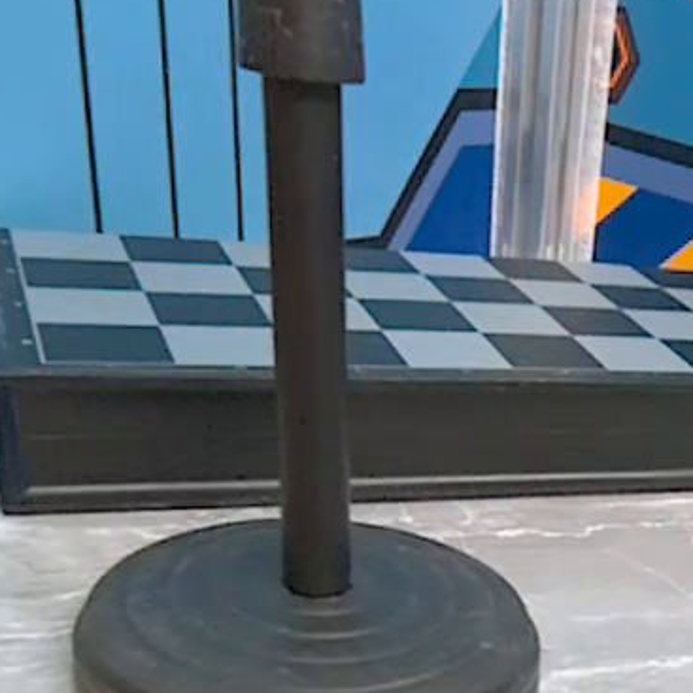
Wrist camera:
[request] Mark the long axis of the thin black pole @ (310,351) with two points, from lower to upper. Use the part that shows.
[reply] (320,597) and (298,78)
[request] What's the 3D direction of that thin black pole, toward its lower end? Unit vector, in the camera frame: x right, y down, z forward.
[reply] [-0.02, 0.97, 0.25]
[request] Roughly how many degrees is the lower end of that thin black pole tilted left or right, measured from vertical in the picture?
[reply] 2° right.
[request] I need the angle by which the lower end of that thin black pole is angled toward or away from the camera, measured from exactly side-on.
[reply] 15° away.
